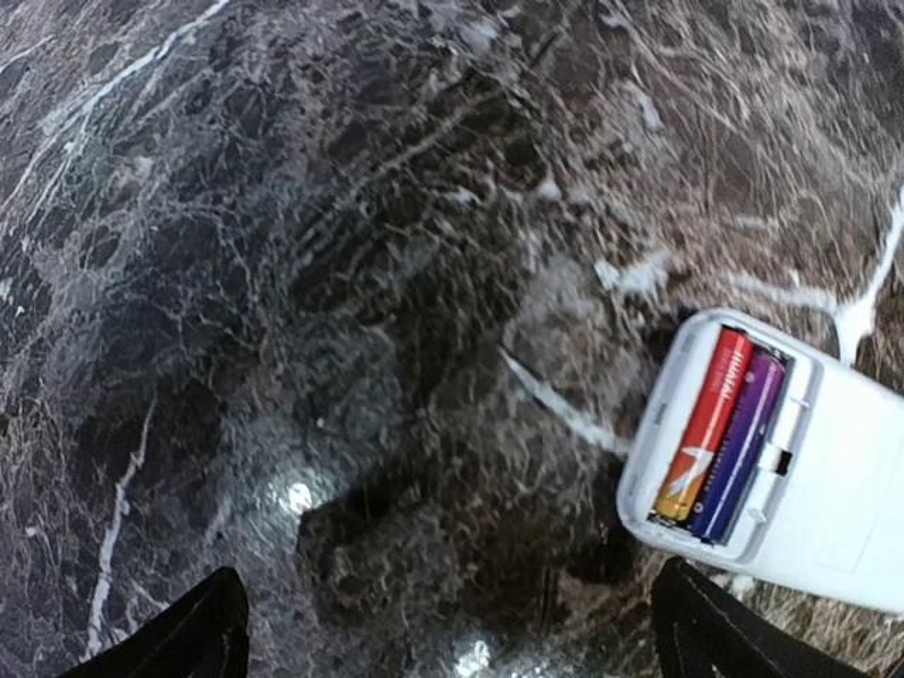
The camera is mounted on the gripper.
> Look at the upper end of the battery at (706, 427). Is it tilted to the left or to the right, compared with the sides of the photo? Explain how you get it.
Ends: upper (741, 333); lower (665, 518)
Result: to the right
